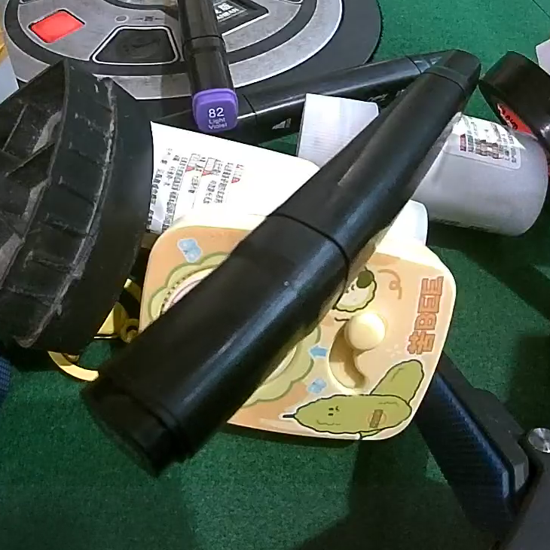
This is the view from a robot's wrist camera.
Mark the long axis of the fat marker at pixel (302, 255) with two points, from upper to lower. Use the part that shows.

(469, 52) and (116, 442)

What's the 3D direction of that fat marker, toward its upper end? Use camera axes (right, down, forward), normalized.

[0.60, -0.64, 0.48]

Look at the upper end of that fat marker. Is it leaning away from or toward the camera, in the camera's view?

Away.

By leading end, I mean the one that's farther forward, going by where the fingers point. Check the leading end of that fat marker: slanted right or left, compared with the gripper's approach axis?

Right.

